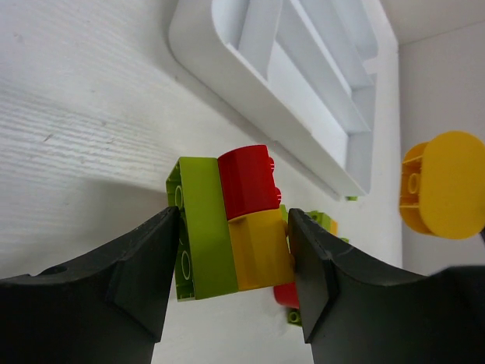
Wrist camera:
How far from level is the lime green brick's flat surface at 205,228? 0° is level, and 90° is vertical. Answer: 36°.
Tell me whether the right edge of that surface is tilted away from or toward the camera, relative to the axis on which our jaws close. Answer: Away.
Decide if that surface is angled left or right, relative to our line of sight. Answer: Right.
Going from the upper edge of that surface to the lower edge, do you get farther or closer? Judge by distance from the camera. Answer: Closer.
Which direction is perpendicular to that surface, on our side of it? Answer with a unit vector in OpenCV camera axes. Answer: [0.29, -0.36, -0.89]
